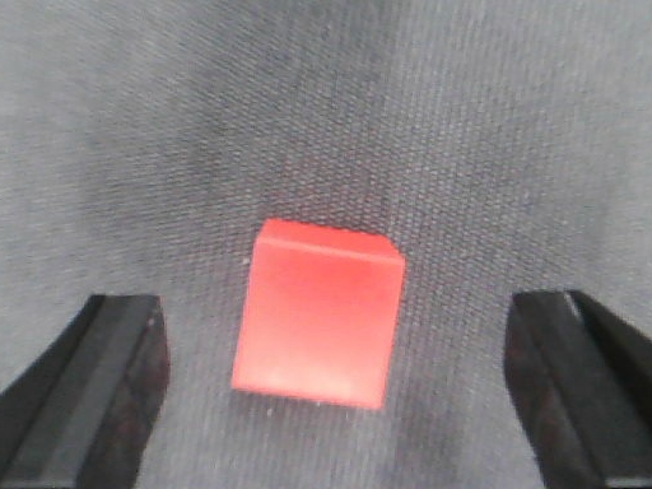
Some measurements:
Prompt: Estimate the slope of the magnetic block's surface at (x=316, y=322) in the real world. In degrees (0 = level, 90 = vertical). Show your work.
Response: Normal (right, down, forward): x=0.03, y=0.15, z=-0.99
Up: x=0.04, y=0.16, z=-0.99
Result: 1 deg

